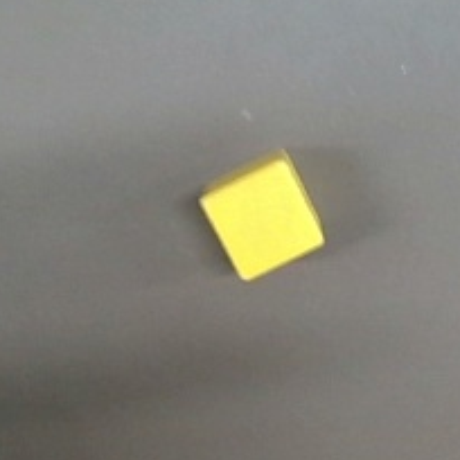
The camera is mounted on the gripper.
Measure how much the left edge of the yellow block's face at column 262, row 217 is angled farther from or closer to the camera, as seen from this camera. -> 3° farther
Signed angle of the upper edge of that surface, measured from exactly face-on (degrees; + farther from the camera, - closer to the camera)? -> -9
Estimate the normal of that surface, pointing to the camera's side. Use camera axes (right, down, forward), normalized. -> [-0.08, 0.17, -0.98]
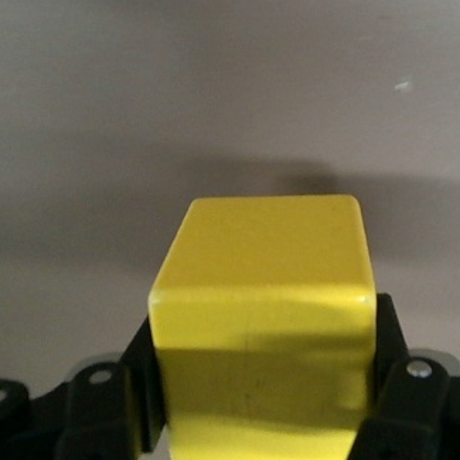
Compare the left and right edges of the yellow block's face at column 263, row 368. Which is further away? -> Left
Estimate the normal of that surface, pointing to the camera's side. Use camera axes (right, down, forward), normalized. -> [-0.22, 0.38, -0.90]
